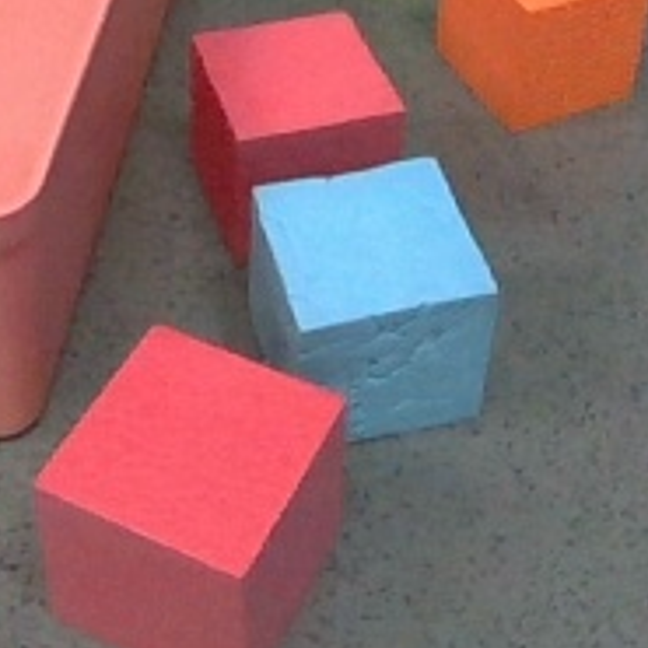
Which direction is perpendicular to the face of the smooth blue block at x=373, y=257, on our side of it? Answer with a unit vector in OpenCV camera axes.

x=0.02, y=-0.67, z=-0.74

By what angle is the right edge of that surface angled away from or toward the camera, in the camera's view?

Away by 4 degrees

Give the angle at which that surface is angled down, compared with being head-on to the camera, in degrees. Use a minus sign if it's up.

-45

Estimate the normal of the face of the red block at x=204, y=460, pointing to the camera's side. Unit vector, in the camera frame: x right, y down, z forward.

x=0.04, y=-0.66, z=-0.75

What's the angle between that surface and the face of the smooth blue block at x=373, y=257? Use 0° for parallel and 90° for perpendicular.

1 degree

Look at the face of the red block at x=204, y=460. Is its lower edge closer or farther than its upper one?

Closer

